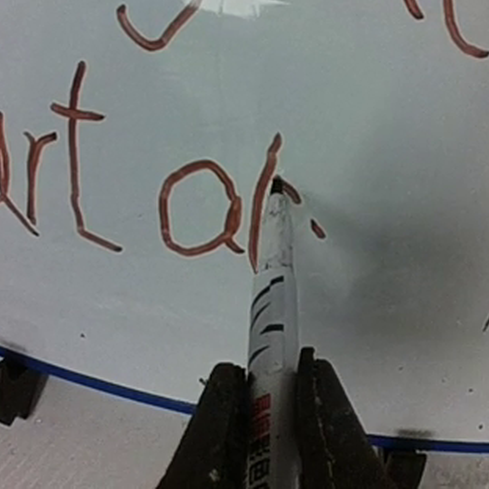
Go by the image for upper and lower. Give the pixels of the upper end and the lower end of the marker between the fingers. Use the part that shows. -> (x=276, y=177) and (x=271, y=488)
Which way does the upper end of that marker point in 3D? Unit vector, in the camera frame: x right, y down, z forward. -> (0.06, -0.59, 0.80)
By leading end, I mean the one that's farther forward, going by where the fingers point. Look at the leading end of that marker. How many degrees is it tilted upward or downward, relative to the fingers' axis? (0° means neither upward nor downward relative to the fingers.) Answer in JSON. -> {"direction": "down", "degrees": 4}
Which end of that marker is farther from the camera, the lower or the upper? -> upper
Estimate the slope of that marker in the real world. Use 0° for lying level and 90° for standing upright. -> 26°
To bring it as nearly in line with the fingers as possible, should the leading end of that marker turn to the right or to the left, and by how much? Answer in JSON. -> {"turn": "left", "degrees": 1}
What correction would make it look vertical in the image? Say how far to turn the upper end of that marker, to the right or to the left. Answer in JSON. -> {"turn": "left", "degrees": 1}
